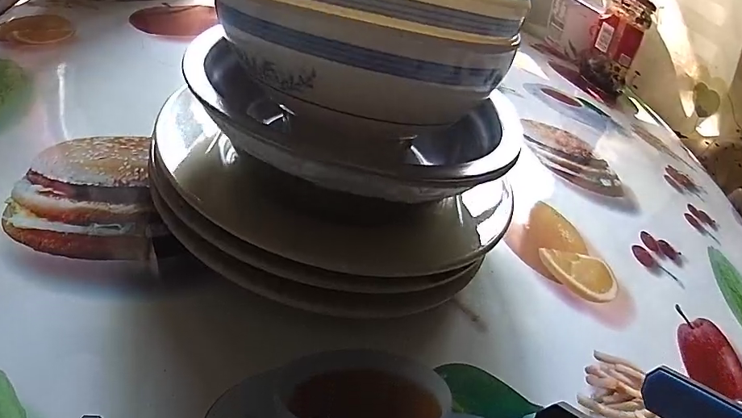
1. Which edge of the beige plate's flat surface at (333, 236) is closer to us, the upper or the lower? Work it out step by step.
Normal (right, down, forward): [0.26, -0.75, -0.61]
Result: The lower edge
